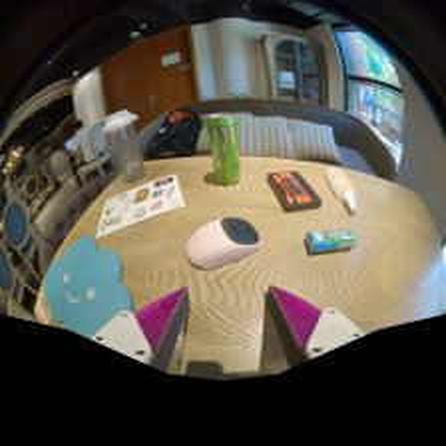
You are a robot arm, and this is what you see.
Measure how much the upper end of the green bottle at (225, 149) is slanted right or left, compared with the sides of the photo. 6° left
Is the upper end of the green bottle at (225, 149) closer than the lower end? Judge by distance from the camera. yes
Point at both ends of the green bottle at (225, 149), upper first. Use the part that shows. (221, 114) and (228, 184)
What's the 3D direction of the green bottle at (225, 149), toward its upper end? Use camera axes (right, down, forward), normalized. (-0.11, -0.70, -0.71)
